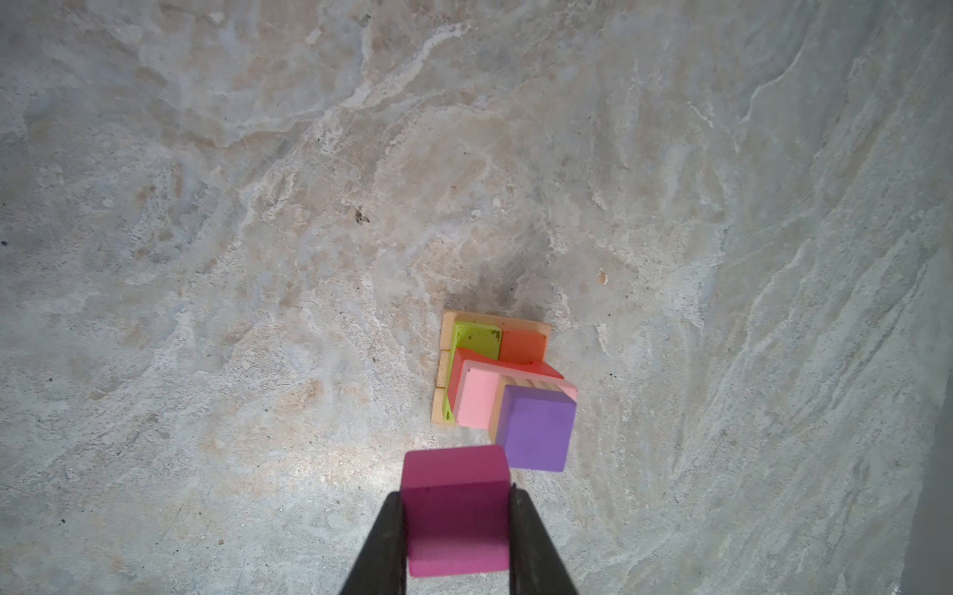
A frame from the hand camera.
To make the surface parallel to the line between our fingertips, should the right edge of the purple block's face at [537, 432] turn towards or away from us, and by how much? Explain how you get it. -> Normal (right, down, forward): (0.17, 0.07, -0.98)
Line between the fingertips: (1.00, 0.00, 0.06)
Result: turn it towards us by 6 degrees
